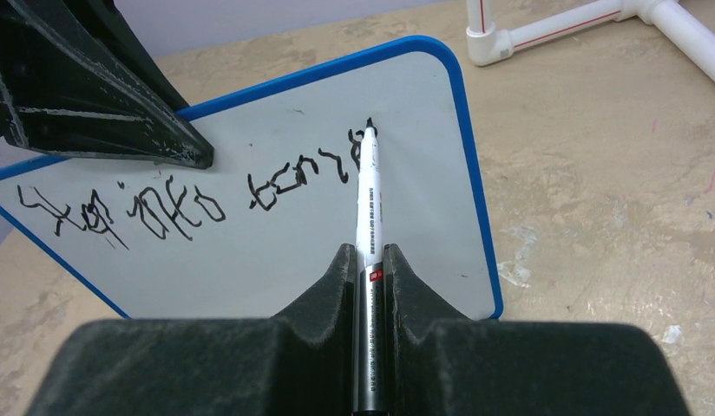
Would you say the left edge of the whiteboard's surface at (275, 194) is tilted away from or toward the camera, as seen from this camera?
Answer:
away
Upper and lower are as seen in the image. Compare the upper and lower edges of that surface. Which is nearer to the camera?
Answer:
upper
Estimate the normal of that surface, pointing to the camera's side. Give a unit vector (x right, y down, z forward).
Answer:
(-0.09, 0.61, -0.79)
